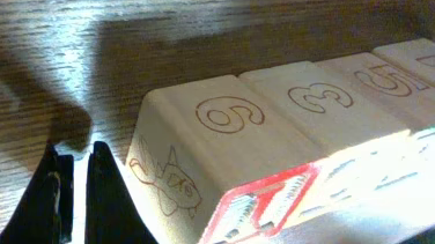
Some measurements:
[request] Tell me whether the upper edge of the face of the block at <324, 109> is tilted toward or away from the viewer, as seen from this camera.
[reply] Away
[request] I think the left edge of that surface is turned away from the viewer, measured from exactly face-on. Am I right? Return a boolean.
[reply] False
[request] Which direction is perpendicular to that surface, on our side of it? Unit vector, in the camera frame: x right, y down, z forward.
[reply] [0.33, -0.69, -0.65]
